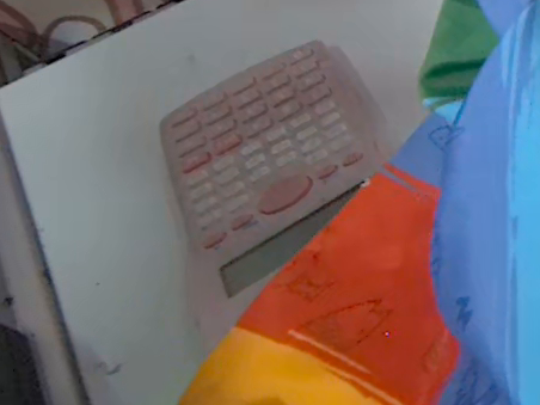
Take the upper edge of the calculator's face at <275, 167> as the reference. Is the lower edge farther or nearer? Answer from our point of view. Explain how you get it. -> Normal (right, down, forward): (-0.56, -0.48, -0.67)
Result: Nearer.
